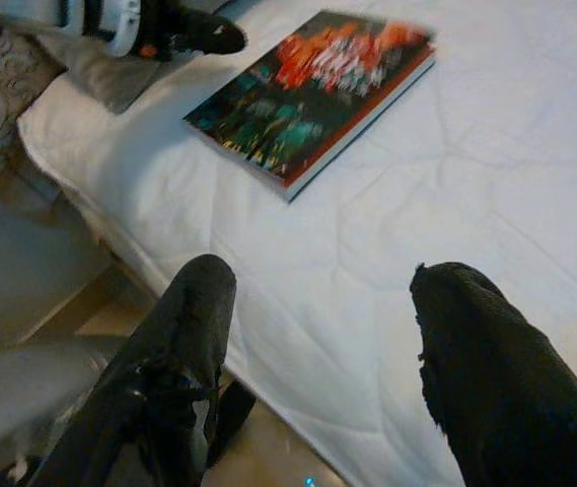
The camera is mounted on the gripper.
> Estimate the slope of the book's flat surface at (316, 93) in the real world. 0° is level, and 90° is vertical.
3°
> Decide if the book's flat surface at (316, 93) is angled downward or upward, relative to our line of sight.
up
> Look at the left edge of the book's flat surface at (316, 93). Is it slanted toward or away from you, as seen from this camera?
away
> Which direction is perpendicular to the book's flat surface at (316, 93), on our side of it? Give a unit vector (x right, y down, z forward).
[-0.25, -0.51, -0.82]
